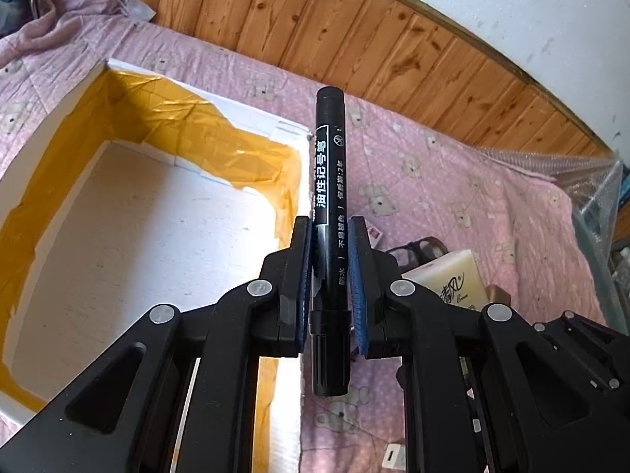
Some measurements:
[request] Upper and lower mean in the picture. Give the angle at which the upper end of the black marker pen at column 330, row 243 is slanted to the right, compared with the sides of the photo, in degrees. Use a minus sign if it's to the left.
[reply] 0
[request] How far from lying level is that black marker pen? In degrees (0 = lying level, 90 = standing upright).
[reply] 16 deg
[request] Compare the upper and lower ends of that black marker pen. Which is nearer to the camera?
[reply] Lower
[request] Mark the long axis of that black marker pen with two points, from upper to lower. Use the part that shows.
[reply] column 330, row 86 and column 329, row 397
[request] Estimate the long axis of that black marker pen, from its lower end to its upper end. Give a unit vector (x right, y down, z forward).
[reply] (0.02, -0.97, 0.23)
